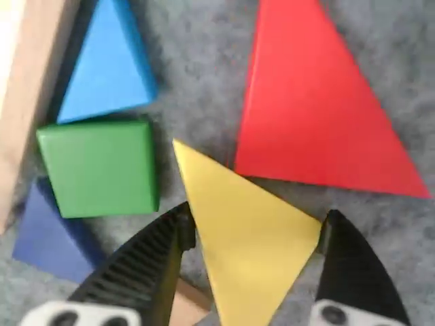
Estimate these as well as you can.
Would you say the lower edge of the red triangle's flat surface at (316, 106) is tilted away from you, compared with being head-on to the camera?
Yep.

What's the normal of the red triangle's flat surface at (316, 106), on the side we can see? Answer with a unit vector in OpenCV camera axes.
x=-0.03, y=0.43, z=-0.90

